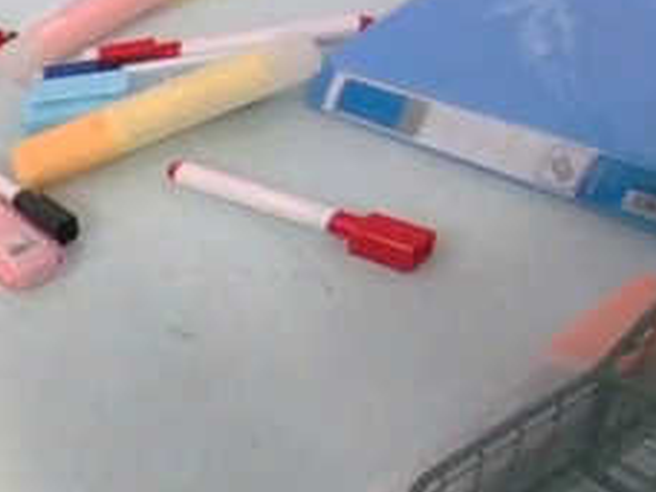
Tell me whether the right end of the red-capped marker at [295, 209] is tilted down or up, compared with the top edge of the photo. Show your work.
Ends: right [431, 254]; left [169, 167]
Result: Down
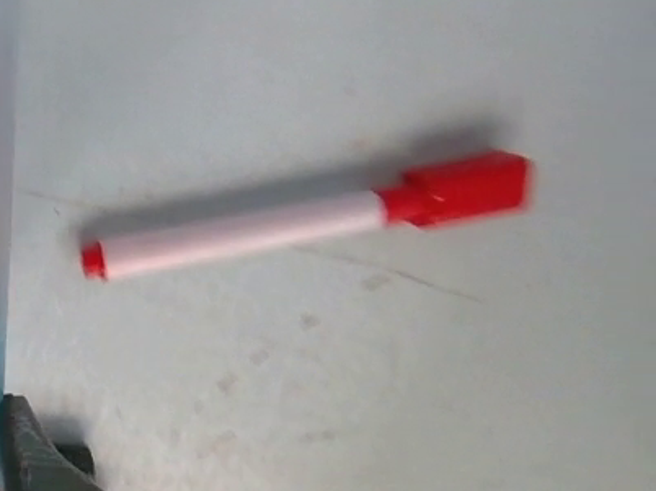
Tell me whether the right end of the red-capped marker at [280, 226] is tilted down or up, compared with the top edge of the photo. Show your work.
Ends: right [533, 177]; left [81, 265]
Result: Up
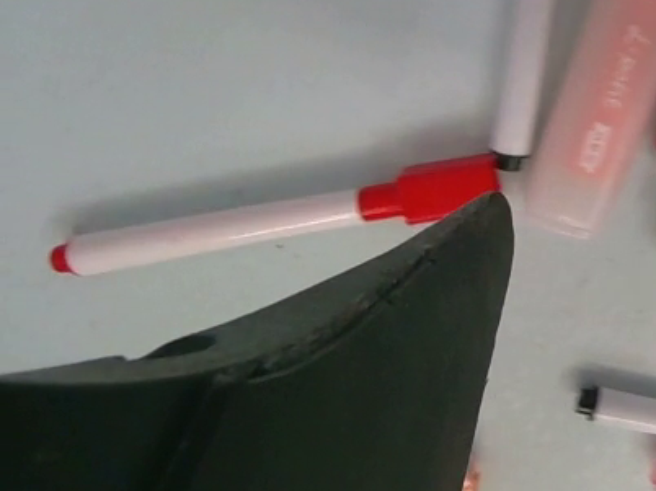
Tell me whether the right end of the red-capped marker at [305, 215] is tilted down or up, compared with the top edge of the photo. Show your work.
Ends: right [497, 178]; left [50, 263]
Result: Up
